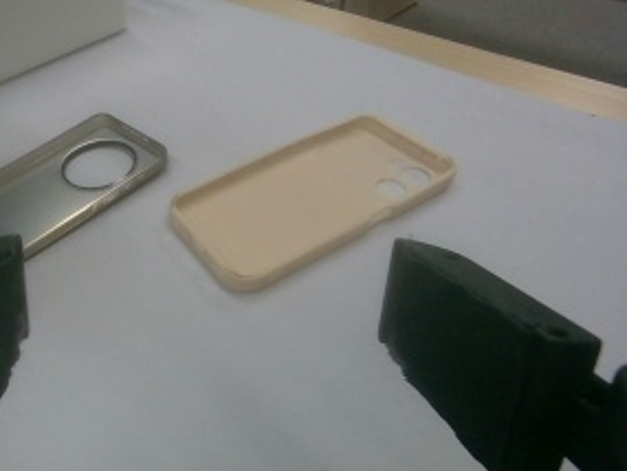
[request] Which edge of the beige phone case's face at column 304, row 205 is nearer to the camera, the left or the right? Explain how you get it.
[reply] Normal (right, down, forward): x=0.13, y=-0.69, z=-0.72
Result: left
